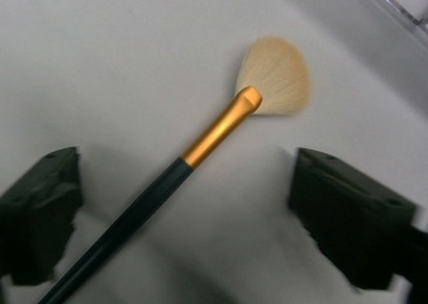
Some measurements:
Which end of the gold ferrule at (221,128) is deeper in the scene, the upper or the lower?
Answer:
Upper.
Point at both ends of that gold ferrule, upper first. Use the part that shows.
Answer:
(256,90) and (187,163)
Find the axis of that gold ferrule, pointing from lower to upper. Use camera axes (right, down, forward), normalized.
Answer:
[0.67, -0.72, 0.16]
